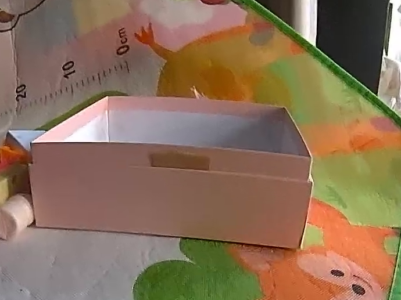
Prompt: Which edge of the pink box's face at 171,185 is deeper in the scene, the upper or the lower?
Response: lower

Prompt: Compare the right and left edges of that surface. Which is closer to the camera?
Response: right

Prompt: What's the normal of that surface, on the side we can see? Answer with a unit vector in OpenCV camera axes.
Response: (-0.08, 0.22, -0.97)

